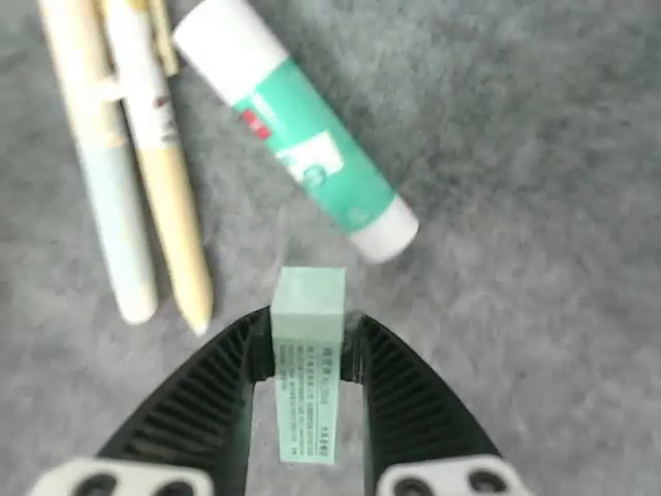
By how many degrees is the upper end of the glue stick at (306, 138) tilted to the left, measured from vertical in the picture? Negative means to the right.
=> 40
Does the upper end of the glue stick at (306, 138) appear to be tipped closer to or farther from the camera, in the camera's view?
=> Closer to the camera
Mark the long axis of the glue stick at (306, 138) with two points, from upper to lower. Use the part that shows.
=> (196, 6) and (401, 252)
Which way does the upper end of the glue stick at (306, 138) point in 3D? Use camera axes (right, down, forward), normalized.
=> [-0.63, -0.70, -0.33]
